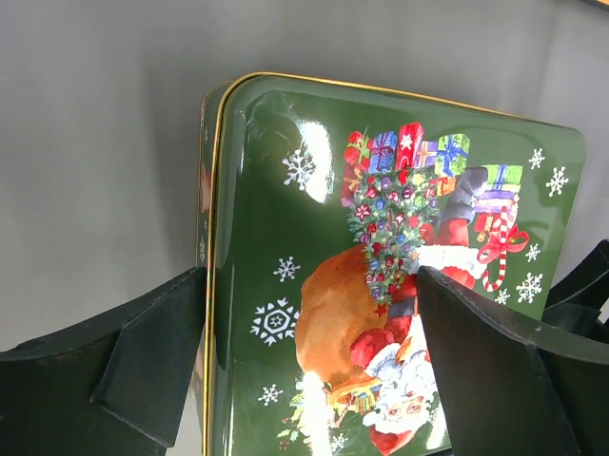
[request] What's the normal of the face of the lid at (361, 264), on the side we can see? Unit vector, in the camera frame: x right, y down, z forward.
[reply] [0.35, 0.29, -0.89]
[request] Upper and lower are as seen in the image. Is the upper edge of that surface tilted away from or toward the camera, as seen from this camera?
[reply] toward
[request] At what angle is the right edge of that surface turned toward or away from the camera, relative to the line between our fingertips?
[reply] away by 23°
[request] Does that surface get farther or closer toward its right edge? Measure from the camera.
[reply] farther
